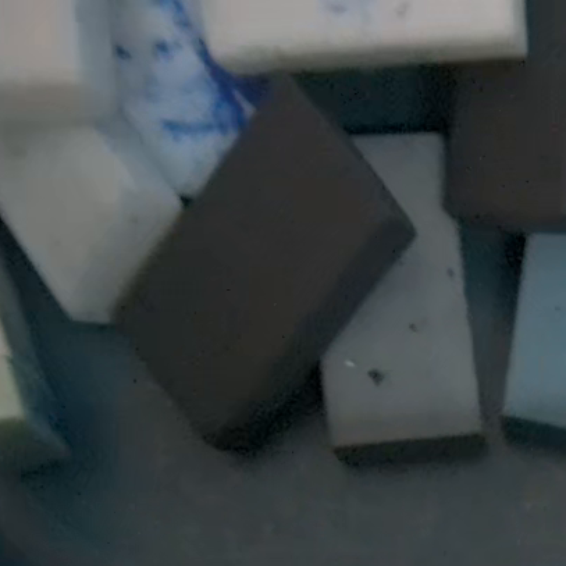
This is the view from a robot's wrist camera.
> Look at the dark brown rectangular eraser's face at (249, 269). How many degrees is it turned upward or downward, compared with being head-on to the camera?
13 deg upward.
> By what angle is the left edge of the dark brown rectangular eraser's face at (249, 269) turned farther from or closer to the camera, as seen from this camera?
34 deg farther from the camera.
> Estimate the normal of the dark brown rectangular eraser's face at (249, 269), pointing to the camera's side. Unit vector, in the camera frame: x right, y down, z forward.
[-0.53, -0.18, -0.83]
